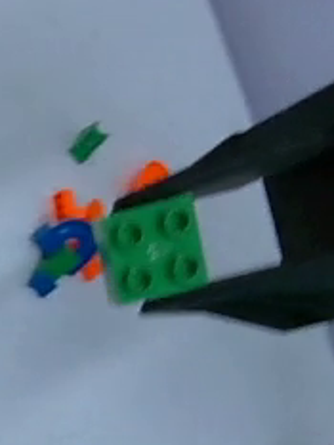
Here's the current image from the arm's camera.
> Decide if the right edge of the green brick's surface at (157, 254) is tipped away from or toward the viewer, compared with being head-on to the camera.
Away from the viewer
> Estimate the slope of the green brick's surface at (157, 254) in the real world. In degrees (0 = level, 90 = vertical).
43°
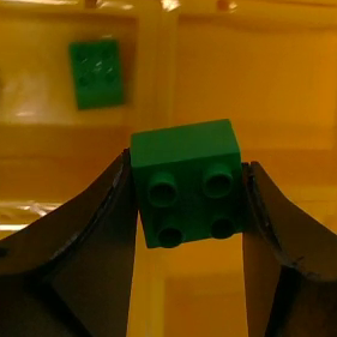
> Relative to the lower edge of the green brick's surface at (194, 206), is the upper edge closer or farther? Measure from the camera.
Closer
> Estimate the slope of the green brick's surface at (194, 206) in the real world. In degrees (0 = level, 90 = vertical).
17°
